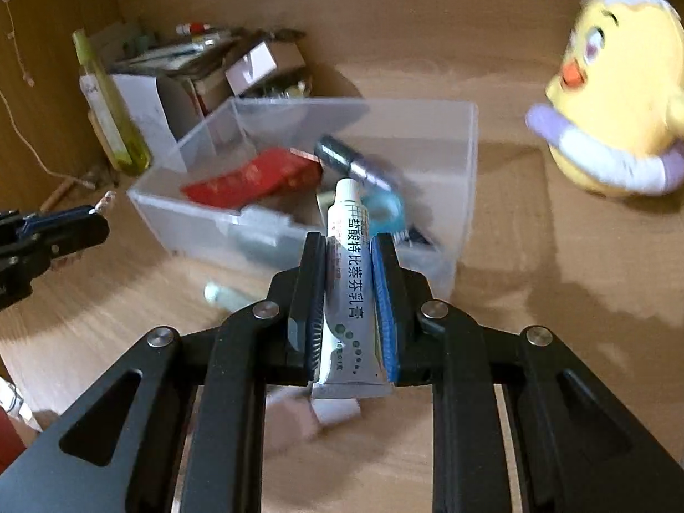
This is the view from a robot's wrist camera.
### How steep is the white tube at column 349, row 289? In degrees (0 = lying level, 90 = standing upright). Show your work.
Ends: lower column 351, row 398; upper column 346, row 179
Axis, upper to lower (right, down, forward): (0.00, 0.73, -0.68)
Up: (-0.17, -0.62, -0.77)
Result: 4°

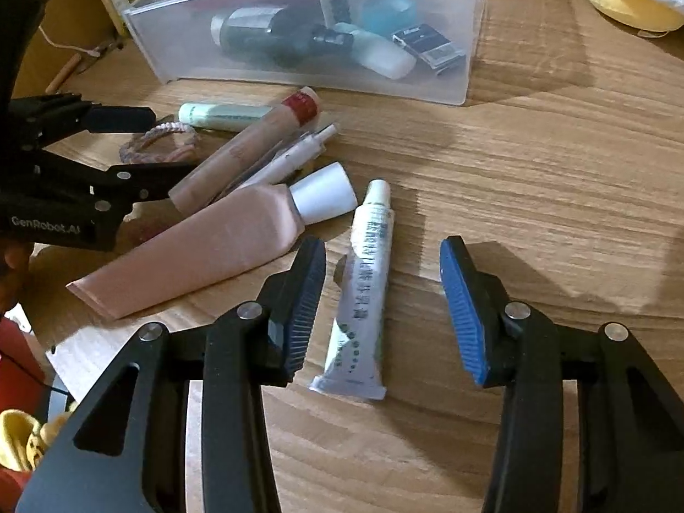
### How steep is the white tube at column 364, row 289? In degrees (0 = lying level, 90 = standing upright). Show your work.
Ends: upper column 379, row 179; lower column 348, row 397
Axis, lower to upper (right, down, forward): (0.17, -0.93, 0.32)
Up: (-0.22, -0.39, -0.89)
Result: 2°

